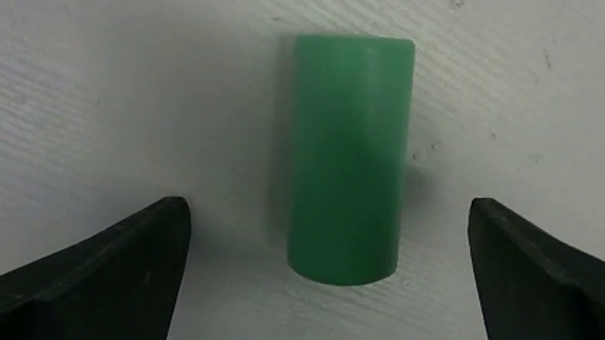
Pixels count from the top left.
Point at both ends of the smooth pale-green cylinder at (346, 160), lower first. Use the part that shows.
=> (347, 285) and (346, 36)
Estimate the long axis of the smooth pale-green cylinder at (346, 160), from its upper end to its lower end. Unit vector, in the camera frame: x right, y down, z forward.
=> (0.02, 0.96, 0.29)
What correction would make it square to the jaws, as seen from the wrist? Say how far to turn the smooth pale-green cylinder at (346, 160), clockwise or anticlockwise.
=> turn it 1 degree clockwise
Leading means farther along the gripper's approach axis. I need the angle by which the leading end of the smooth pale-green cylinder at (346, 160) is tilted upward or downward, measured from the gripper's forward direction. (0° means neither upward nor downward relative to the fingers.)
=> 56 degrees up
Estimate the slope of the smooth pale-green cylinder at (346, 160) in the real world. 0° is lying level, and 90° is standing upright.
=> 1 degree
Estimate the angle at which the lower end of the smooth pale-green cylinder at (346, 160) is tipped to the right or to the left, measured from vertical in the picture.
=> 0 degrees
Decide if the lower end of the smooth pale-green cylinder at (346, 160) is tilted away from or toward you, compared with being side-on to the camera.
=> away
